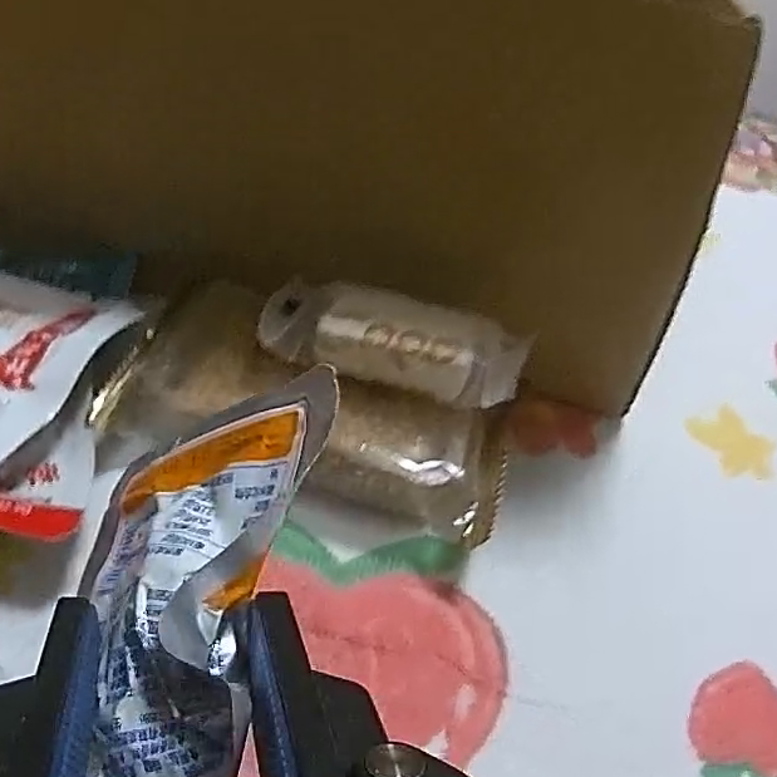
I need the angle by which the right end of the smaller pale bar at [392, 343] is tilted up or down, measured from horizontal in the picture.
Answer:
down by 16 deg
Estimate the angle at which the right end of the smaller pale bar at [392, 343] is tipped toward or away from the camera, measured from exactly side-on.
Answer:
toward by 10 deg
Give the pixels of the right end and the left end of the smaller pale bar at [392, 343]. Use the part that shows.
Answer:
[521, 380] and [261, 308]
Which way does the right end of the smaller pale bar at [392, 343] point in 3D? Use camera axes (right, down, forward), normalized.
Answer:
x=0.95, y=0.27, z=-0.15
